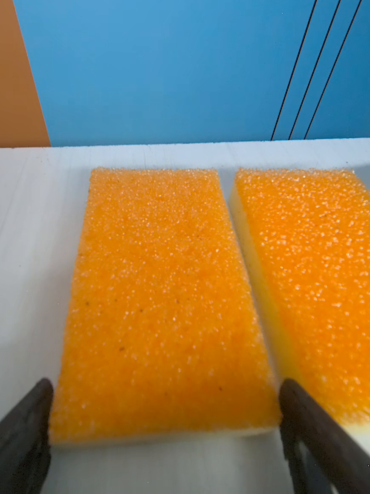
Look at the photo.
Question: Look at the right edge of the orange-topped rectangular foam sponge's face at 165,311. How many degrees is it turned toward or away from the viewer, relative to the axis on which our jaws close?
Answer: away by 3°

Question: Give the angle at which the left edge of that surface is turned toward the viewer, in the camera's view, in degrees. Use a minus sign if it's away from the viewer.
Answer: 3

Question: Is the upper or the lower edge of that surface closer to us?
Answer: lower

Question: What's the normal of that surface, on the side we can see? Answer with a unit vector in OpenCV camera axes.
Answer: (0.10, -0.66, -0.75)

